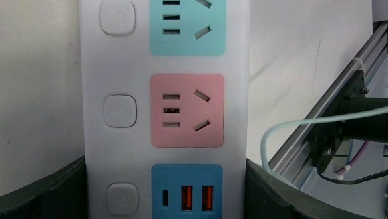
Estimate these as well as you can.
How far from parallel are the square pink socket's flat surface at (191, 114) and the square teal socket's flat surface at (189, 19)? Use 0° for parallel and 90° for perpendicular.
2°

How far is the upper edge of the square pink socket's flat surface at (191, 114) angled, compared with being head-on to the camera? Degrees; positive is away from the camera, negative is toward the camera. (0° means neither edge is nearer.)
-3

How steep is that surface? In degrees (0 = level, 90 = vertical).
41°

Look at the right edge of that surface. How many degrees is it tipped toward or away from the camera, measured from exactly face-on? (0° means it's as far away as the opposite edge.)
away from the camera by 2°

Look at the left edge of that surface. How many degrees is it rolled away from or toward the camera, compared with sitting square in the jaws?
0°

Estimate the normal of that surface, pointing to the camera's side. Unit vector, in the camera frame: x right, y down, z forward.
[0.04, 0.04, -1.00]

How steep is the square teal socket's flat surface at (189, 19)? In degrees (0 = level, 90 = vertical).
42°

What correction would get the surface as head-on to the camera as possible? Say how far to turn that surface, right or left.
0°

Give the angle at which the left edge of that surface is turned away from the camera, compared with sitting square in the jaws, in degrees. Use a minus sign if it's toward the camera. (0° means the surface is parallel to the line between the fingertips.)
1

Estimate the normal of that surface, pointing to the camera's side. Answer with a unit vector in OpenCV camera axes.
[0.02, 0.06, -1.00]

